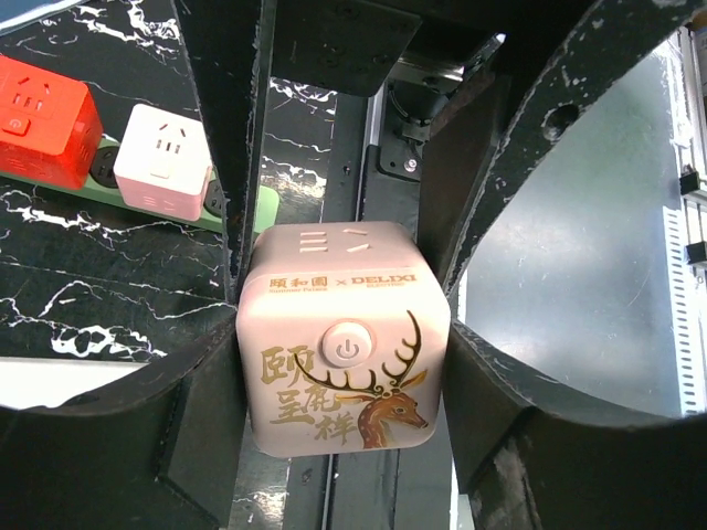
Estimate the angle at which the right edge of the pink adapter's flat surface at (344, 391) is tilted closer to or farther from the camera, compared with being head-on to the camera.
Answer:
Farther by 6 degrees
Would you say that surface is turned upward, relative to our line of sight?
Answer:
Nope
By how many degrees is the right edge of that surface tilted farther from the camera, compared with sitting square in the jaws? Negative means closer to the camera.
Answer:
6
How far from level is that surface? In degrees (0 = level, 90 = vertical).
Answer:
41 degrees
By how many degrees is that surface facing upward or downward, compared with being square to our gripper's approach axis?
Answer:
Up by 24 degrees
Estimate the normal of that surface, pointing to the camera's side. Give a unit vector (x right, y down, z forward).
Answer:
(0.09, 0.42, -0.90)
